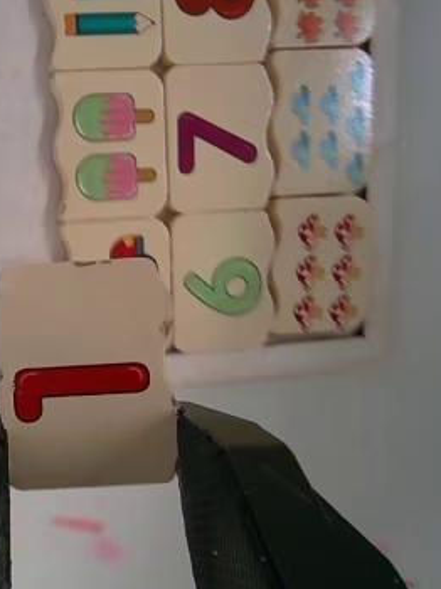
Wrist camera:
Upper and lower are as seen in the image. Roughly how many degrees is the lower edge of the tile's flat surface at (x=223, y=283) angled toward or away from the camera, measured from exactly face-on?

5 degrees away from the camera

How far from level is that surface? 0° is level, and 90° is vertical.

2 degrees

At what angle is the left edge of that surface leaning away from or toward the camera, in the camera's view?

26 degrees toward the camera

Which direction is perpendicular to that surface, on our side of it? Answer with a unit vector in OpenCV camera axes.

x=0.43, y=0.09, z=-0.90

